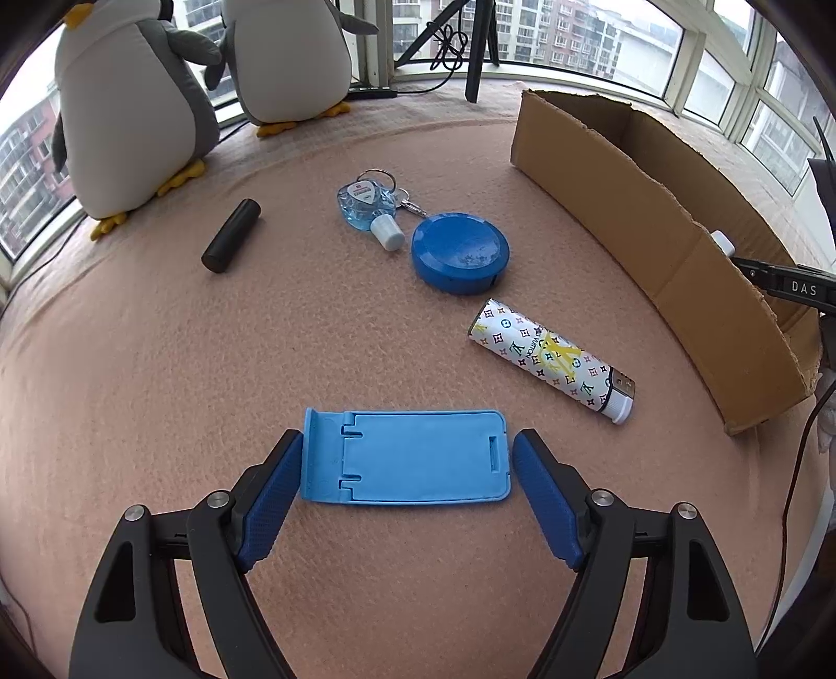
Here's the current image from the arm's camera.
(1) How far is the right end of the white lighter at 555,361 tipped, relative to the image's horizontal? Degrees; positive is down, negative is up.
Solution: 30
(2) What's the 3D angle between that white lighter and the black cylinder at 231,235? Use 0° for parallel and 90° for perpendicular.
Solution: 69 degrees
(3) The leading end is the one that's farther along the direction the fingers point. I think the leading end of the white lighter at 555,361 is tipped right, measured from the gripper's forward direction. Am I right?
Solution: no
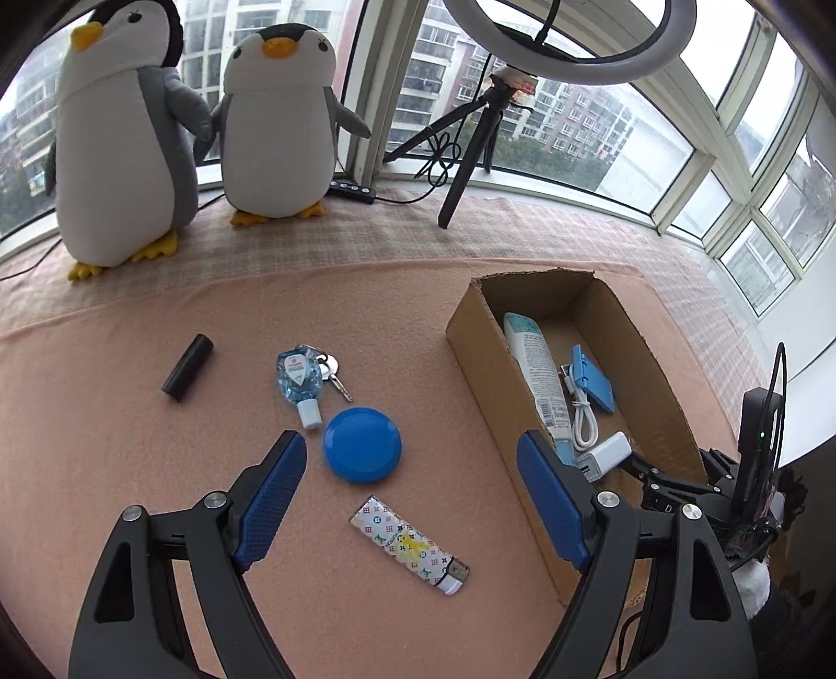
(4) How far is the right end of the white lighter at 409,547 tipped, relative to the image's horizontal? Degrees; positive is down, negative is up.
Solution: 38
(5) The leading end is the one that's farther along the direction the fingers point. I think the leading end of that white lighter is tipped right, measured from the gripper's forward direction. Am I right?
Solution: no
